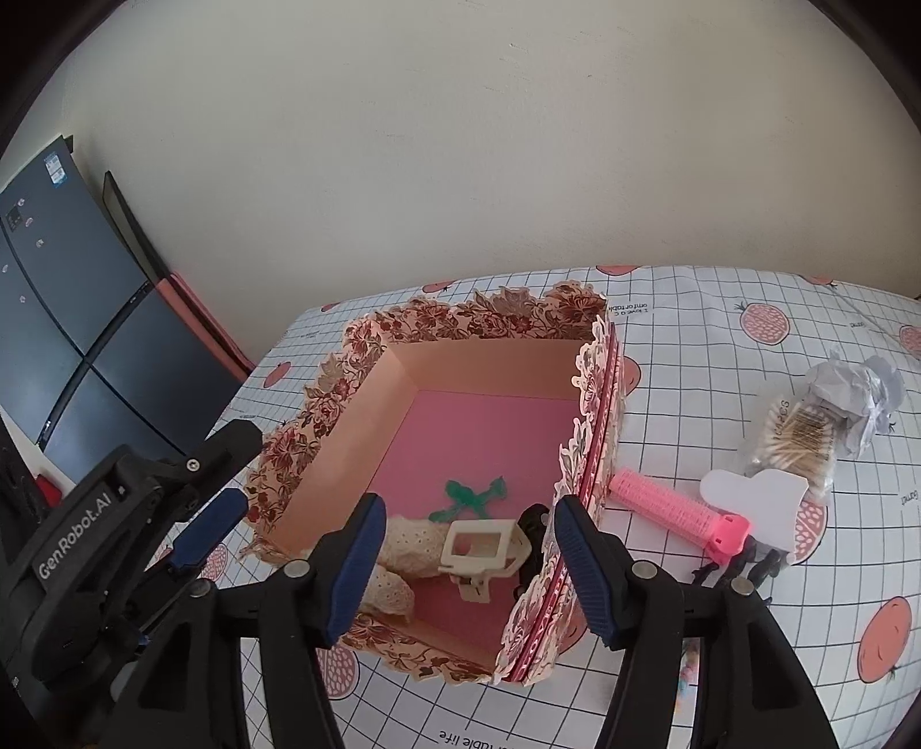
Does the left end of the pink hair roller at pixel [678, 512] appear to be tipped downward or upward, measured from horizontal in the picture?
Upward
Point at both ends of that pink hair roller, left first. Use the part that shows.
[612, 478] and [743, 546]
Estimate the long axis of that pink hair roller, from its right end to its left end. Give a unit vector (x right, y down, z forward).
(-0.62, -0.27, 0.74)
